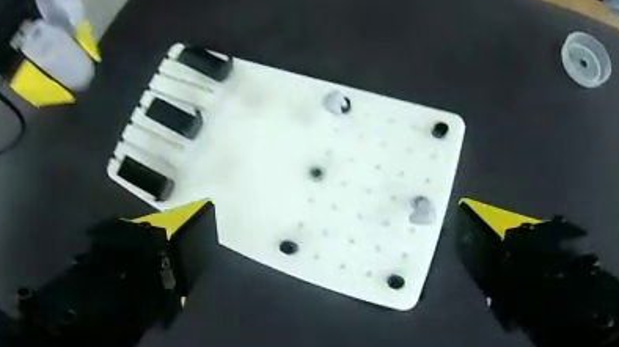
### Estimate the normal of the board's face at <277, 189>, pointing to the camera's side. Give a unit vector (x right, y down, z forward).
[-0.17, -0.24, -0.96]

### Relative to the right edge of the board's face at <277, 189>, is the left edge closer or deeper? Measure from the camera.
Deeper.

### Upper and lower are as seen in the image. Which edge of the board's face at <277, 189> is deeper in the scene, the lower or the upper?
The upper edge.

